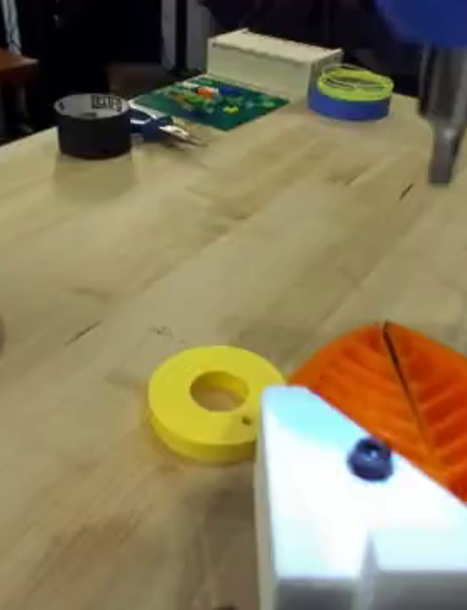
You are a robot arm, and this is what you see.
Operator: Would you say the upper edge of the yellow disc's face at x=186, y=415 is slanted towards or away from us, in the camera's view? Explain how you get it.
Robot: Normal (right, down, forward): [0.04, -0.81, -0.59]
Result: away
